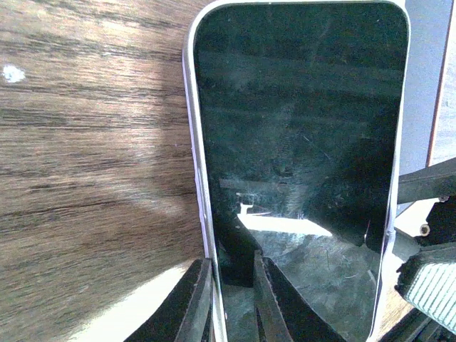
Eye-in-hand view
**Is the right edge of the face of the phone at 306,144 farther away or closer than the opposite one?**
Farther away

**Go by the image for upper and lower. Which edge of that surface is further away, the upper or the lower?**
The lower edge

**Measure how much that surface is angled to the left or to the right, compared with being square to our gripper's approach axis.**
17 degrees to the right

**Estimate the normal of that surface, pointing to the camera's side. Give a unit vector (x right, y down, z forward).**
x=0.28, y=0.23, z=-0.93

